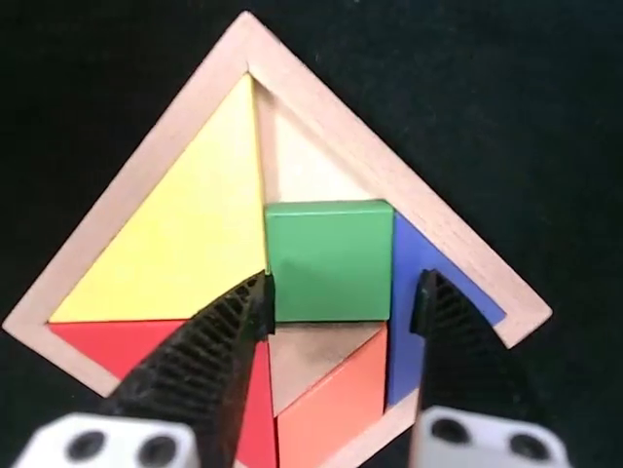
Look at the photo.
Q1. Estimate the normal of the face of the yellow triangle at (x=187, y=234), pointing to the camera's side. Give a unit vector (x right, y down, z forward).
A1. x=0.00, y=0.31, z=-0.95

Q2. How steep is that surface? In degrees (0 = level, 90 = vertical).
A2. 2 deg

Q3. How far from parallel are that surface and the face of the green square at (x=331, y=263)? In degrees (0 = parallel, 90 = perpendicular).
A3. 2 deg

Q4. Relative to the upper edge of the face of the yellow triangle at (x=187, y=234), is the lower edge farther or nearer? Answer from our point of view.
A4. Farther

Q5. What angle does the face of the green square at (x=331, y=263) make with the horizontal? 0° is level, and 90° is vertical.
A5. 2 deg

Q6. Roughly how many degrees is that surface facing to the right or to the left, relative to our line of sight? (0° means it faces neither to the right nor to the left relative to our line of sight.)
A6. 3 deg right

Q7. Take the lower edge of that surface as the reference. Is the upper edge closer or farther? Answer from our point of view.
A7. Closer

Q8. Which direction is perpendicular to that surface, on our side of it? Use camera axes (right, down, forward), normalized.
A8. x=0.00, y=0.34, z=-0.94

